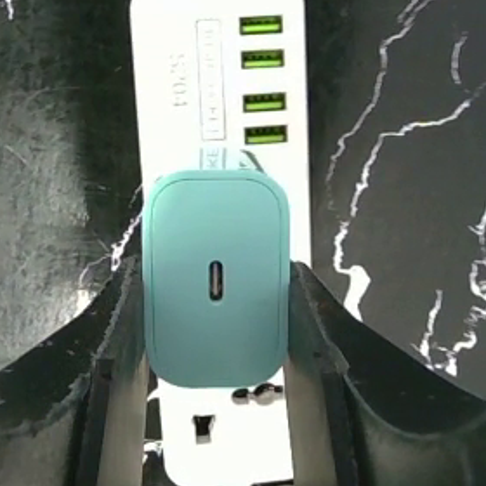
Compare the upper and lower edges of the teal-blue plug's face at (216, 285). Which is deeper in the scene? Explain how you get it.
Normal (right, down, forward): (0.02, 0.23, -0.97)
Result: Lower

